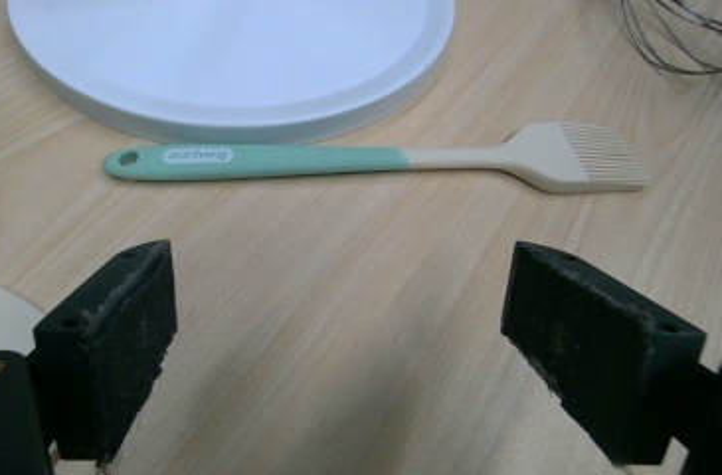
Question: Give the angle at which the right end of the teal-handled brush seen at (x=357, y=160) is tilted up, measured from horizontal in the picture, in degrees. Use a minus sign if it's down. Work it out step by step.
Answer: Ends: right (x=651, y=153); left (x=105, y=166)
Result: 1

